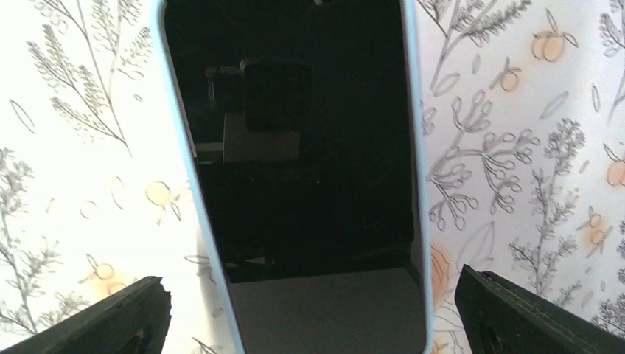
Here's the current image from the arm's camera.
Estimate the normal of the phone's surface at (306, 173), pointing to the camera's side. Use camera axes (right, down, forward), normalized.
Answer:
[0.13, 0.25, -0.96]
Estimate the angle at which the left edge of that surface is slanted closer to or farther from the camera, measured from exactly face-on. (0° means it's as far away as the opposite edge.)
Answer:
Closer by 6 degrees
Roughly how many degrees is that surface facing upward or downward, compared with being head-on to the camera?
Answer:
Down by 14 degrees
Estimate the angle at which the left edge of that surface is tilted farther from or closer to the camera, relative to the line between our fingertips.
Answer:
Closer by 9 degrees
